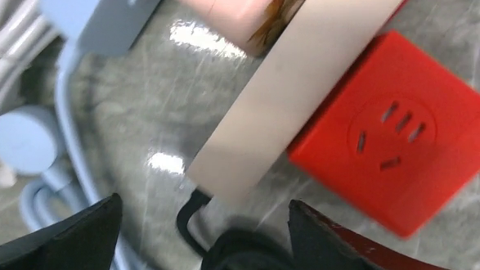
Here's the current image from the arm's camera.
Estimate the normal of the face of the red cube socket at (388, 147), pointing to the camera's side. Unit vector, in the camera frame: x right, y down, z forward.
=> [-0.10, 0.18, -0.98]
